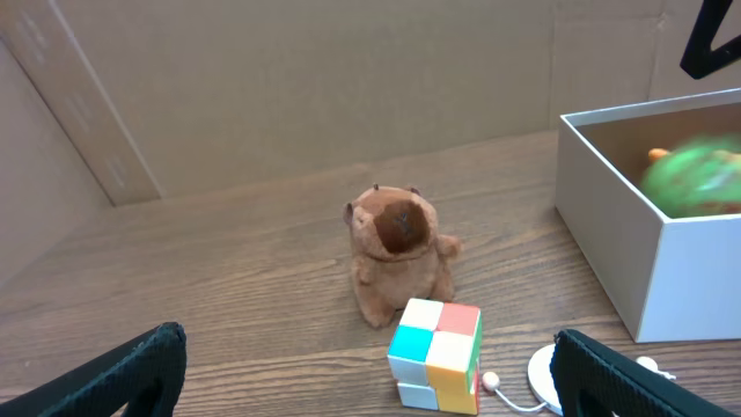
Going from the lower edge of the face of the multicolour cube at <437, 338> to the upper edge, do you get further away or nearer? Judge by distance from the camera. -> further away
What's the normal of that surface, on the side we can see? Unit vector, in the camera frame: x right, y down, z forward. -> x=-0.19, y=-0.84, z=-0.50
